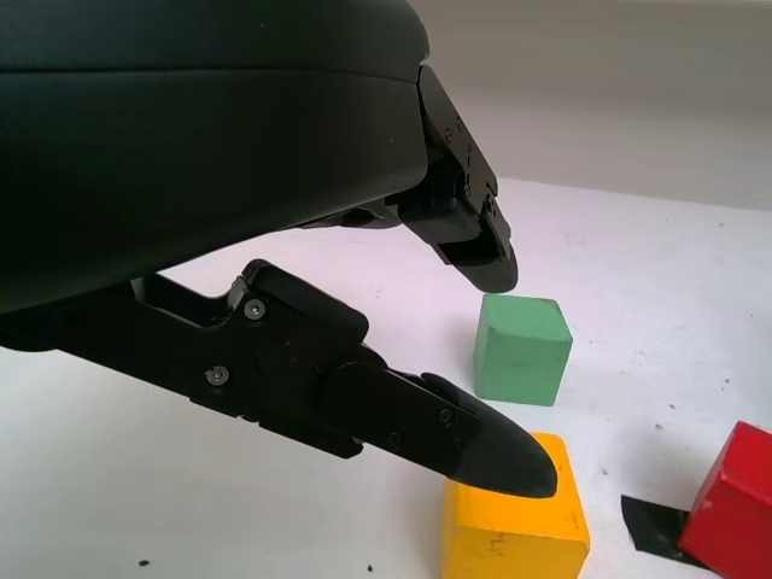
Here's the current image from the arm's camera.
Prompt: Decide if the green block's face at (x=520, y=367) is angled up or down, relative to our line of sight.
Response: Down

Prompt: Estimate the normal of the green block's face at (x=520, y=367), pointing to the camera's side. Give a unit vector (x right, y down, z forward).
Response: [-0.14, 0.46, -0.88]

